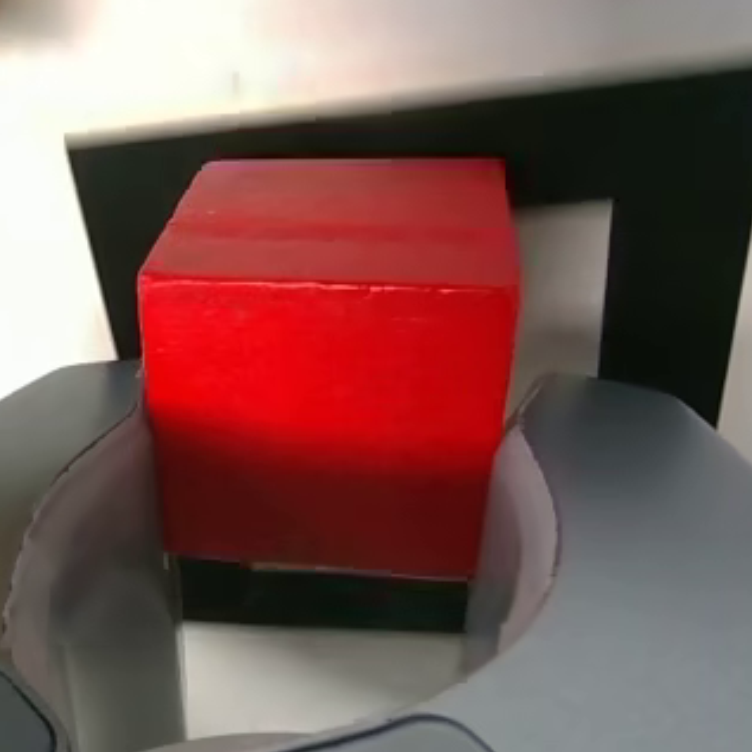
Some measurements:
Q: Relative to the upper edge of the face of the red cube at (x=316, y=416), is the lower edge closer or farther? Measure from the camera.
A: farther
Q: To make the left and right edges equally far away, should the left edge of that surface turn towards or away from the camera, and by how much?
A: turn it 6 degrees towards the camera
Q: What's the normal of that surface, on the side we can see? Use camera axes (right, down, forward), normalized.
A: [-0.04, 0.43, -0.90]
